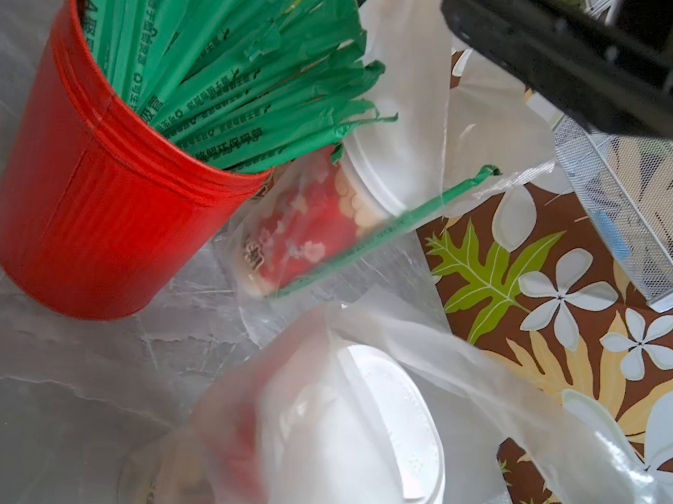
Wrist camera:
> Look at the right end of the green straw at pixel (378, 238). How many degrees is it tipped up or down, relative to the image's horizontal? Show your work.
Ends: right (498, 168); left (273, 300)
Result: Up by 30 degrees
